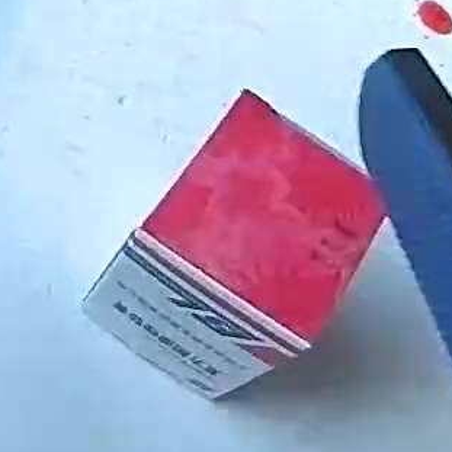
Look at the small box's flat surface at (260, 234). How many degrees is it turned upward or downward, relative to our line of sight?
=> upward by 11 degrees
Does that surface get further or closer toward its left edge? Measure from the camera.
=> closer
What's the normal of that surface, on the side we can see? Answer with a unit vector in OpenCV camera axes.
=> x=0.34, y=-0.19, z=-0.92
